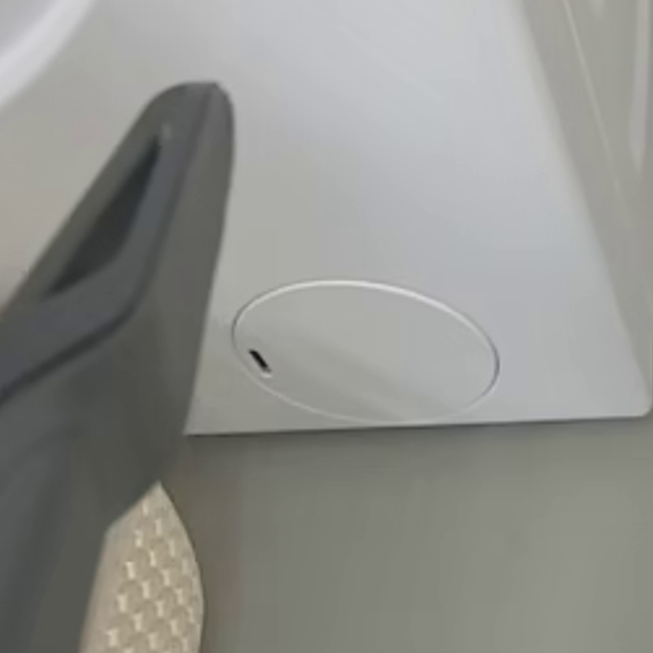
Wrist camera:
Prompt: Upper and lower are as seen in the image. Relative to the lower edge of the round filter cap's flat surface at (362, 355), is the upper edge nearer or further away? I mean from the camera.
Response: Nearer.

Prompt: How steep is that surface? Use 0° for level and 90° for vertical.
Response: 88°.

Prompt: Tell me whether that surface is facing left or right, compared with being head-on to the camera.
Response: Left.

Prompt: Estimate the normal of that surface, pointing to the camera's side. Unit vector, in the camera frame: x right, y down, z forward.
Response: (-0.16, 0.85, -0.50)

